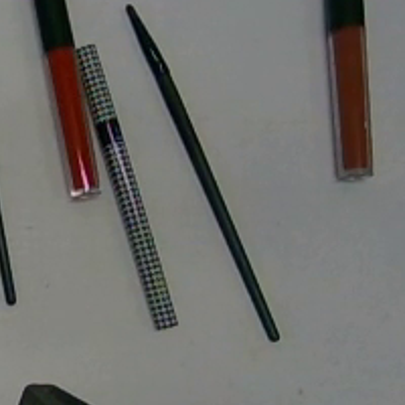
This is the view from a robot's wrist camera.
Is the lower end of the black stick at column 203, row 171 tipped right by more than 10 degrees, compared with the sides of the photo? Yes.
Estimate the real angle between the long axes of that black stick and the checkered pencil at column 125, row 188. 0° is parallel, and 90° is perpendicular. 6 degrees.
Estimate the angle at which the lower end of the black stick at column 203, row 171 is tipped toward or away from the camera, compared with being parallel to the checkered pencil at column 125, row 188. 2 degrees away.
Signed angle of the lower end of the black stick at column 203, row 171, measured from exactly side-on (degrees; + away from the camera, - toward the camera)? -2
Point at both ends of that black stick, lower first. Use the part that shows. column 276, row 341 and column 131, row 3
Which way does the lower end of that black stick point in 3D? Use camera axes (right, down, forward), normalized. x=0.38, y=0.93, z=-0.01
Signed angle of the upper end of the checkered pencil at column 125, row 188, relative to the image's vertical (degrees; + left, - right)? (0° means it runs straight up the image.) 16
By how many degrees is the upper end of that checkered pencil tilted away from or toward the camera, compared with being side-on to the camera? 4 degrees away.
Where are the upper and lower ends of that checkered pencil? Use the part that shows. column 84, row 46 and column 166, row 329
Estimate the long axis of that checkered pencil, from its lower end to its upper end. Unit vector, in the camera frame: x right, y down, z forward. x=-0.28, y=-0.96, z=0.03
